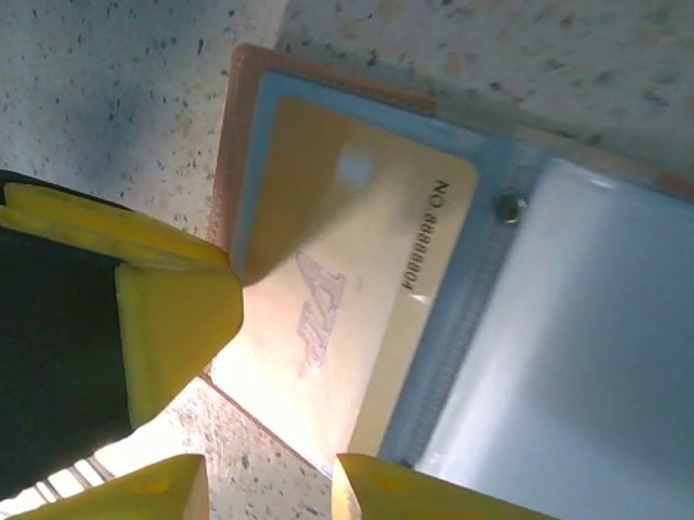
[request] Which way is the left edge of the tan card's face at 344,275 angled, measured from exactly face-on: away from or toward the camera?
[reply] away
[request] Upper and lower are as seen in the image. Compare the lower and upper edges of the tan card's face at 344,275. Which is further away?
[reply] lower
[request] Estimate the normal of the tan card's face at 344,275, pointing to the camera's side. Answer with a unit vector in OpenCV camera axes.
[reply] [-0.59, 0.19, -0.79]
